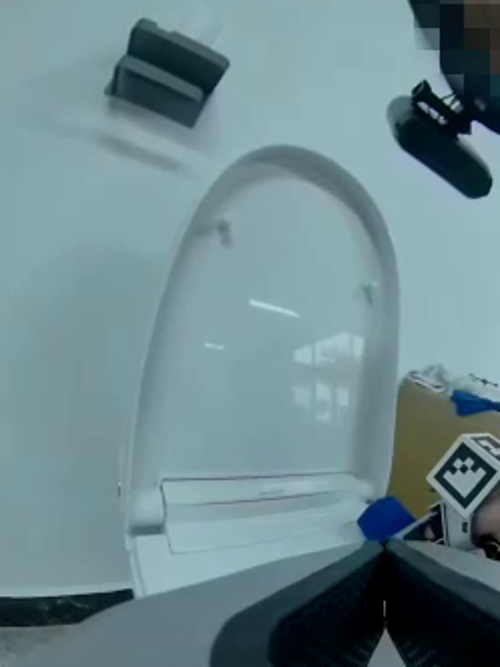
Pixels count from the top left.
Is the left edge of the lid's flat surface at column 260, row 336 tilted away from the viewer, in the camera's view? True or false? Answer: False
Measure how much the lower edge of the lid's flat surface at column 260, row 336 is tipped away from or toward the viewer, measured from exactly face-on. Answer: Toward by 3 degrees
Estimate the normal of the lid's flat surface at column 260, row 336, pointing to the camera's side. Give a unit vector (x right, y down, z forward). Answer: x=0.36, y=-0.06, z=-0.93
